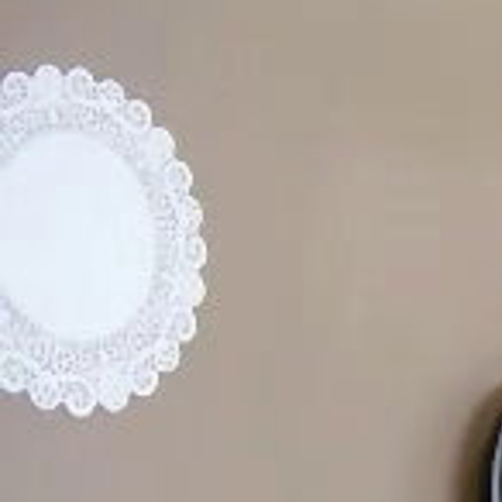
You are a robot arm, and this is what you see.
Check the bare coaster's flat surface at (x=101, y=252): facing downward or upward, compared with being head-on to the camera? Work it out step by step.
Normal (right, down, forward): (0.66, -0.29, -0.69)
Result: Upward.
